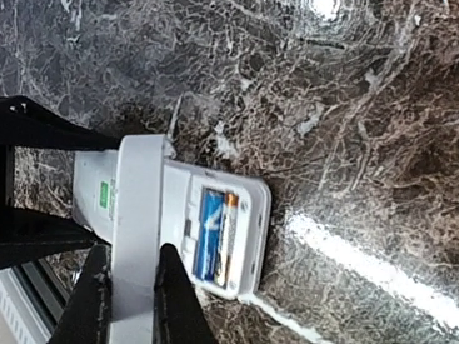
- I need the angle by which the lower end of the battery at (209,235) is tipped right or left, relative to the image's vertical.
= Left by 7 degrees.
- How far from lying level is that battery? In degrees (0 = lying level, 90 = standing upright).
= 0 degrees.
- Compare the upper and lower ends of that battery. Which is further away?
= The lower end.
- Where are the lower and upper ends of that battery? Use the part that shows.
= (203,281) and (213,189)
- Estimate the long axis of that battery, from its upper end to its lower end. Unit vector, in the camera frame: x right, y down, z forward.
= (-0.08, 0.98, 0.17)
